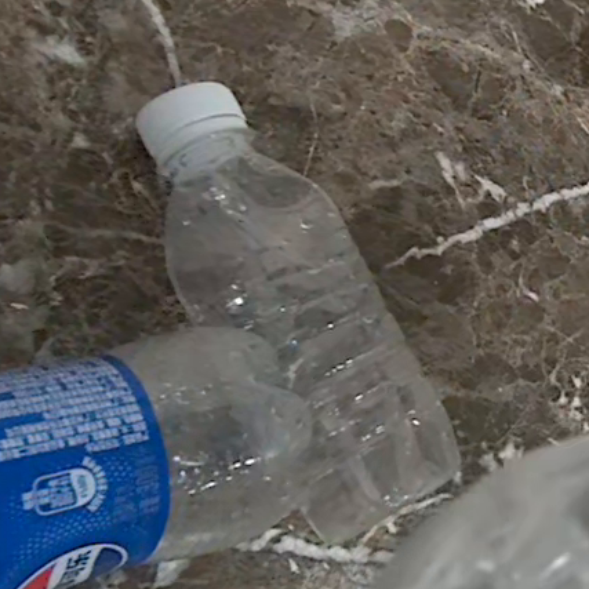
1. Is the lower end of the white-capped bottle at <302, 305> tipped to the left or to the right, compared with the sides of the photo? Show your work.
Ends: lower <423, 498>; upper <168, 91>
Result: Right
